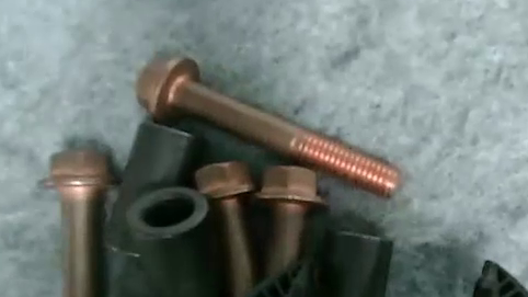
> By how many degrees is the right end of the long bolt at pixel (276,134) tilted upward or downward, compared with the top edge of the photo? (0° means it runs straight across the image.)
22 degrees downward
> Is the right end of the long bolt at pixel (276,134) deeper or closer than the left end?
closer
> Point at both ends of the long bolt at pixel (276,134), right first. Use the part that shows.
(400,185) and (138,76)
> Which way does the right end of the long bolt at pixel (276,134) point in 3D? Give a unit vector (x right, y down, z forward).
x=0.88, y=0.37, z=-0.31
